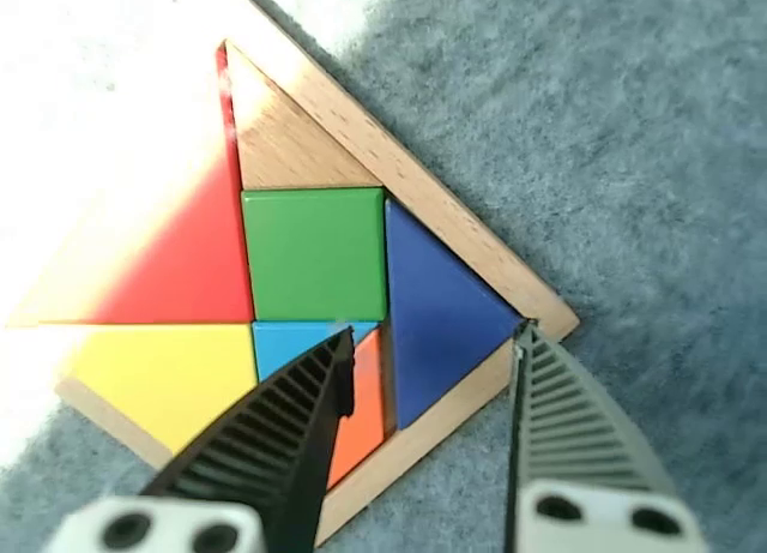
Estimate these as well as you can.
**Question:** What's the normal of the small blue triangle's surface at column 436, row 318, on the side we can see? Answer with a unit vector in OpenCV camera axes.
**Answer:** [-0.05, 0.35, -0.94]

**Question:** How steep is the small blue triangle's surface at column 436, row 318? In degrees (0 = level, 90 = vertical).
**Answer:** 2 degrees

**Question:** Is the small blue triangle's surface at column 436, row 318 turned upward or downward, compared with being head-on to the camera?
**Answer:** downward

